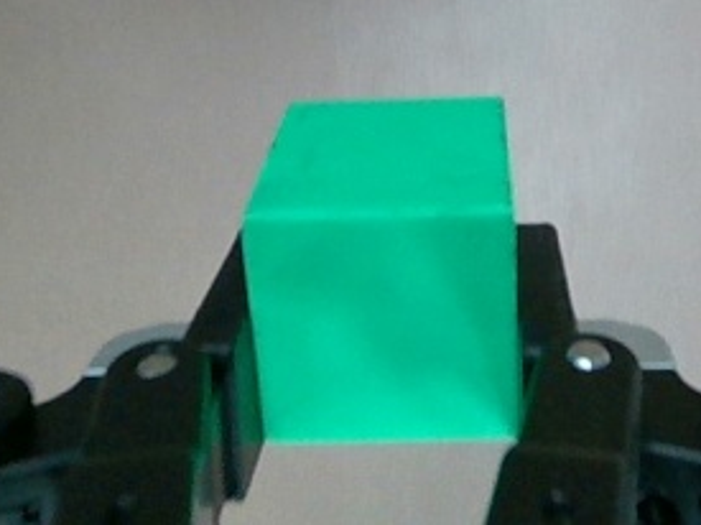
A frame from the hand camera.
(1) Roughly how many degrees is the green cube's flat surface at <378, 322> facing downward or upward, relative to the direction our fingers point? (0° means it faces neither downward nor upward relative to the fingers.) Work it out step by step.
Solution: Normal (right, down, forward): (-0.15, 0.44, -0.89)
Fingers: (0.09, -0.44, 0.89)
Result: 0°
